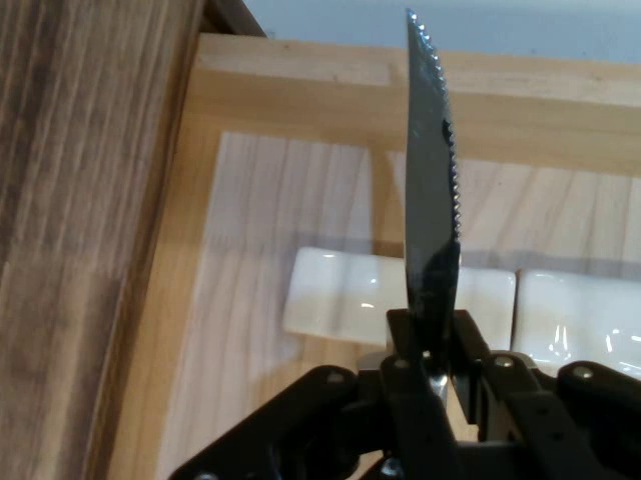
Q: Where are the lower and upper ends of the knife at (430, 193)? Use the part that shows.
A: (437, 370) and (425, 8)
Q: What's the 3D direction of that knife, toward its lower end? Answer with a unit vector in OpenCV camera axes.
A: [0.07, 0.97, 0.22]
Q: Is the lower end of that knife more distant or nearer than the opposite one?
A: more distant
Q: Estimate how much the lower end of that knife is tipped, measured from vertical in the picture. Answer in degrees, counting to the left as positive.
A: -2
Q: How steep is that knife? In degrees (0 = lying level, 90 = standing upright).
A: 23 degrees
